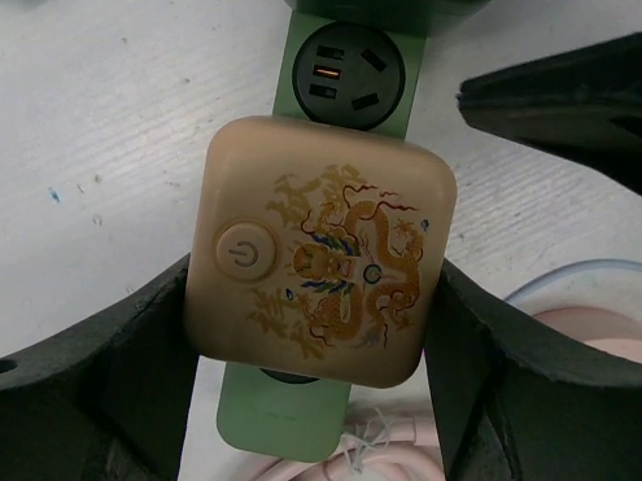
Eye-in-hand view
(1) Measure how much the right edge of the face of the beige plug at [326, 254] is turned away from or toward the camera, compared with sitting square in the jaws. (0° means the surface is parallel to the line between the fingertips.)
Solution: 1 deg away from the camera
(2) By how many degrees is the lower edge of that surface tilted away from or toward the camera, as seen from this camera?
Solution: 11 deg away from the camera
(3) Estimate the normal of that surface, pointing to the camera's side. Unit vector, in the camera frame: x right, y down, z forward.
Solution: x=-0.02, y=0.17, z=-0.99
